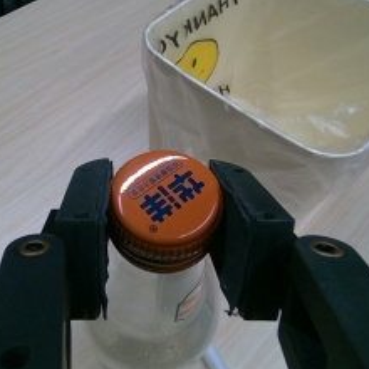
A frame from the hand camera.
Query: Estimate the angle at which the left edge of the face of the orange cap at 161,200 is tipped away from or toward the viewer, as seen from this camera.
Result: toward the viewer by 4 degrees
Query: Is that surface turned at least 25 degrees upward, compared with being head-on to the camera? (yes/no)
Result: yes
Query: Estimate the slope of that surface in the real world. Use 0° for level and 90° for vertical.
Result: 6 degrees
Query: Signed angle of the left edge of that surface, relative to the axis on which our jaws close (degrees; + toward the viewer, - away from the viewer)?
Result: -1
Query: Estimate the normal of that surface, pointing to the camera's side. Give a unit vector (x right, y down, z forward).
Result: (0.10, -0.61, -0.78)
